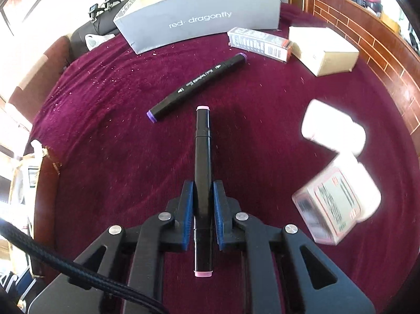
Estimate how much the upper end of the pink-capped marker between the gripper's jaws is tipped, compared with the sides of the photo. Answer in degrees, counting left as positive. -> 0
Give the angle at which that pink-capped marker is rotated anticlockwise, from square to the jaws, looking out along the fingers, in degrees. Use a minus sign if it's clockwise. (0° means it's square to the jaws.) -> 0
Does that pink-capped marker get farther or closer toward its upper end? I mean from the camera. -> Farther
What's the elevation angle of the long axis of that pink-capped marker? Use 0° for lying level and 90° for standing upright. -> 1°
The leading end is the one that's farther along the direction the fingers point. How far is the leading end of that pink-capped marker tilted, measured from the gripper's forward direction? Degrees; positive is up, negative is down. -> 47
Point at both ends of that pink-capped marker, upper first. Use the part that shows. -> [203, 105] and [203, 277]
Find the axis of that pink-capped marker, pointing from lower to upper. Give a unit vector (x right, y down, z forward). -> (-0.02, -0.91, 0.41)
